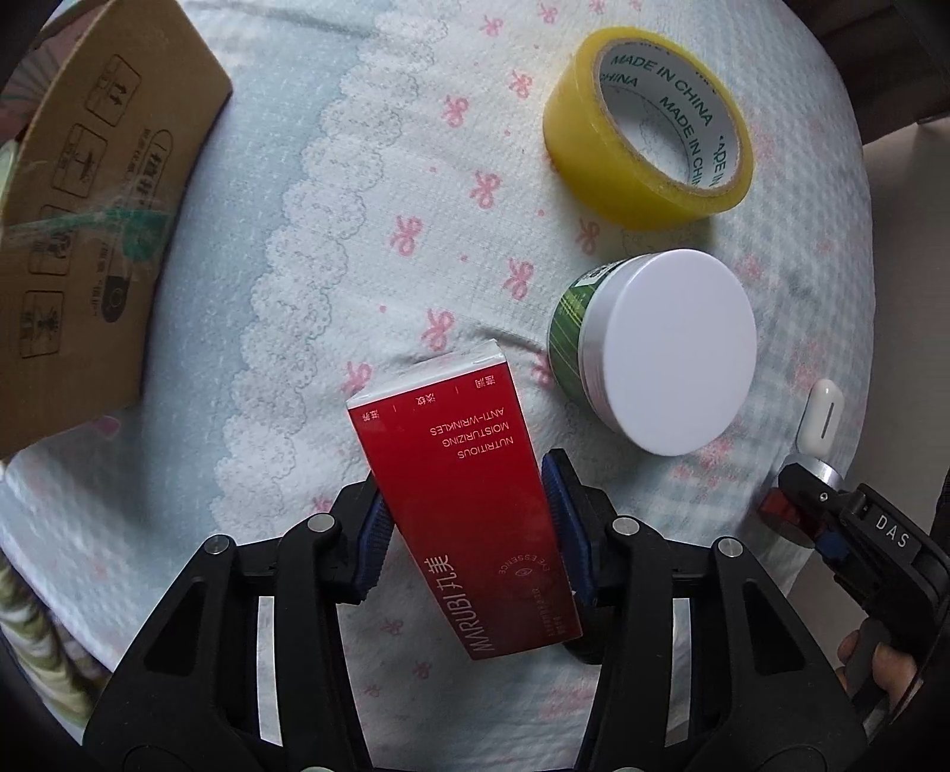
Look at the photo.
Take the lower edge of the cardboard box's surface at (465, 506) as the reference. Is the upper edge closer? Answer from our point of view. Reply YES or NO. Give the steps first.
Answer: Normal (right, down, forward): (0.01, 0.17, -0.99)
Result: YES
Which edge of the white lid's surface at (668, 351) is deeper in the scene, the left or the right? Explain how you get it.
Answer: Normal (right, down, forward): (0.12, 0.17, -0.98)
Result: The right edge.
